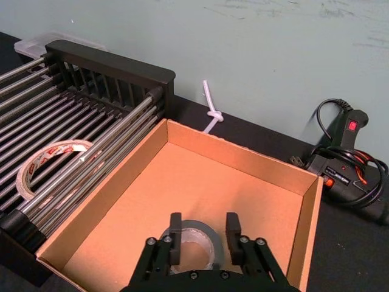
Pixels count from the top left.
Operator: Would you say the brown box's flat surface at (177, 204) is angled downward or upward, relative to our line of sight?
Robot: up
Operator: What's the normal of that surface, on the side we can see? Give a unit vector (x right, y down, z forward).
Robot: (0.03, -0.70, -0.72)
